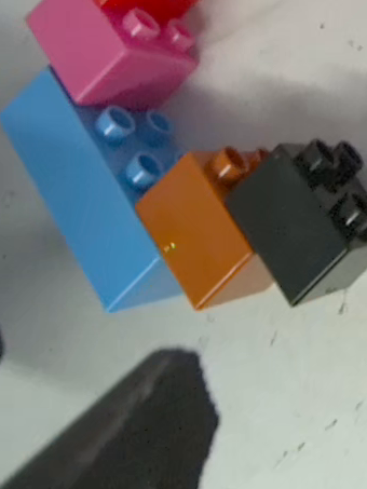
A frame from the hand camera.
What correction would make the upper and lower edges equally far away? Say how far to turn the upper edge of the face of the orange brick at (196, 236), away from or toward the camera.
Turn it away from the camera by 4°.

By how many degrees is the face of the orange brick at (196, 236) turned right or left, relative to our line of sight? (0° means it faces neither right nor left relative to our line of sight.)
Left by 35°.

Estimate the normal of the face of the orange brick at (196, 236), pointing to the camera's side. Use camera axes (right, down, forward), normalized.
x=-0.58, y=0.06, z=-0.81

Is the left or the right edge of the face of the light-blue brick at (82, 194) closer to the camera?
The right edge.

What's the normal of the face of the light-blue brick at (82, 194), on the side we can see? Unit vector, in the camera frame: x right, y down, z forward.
x=-0.60, y=0.06, z=-0.80

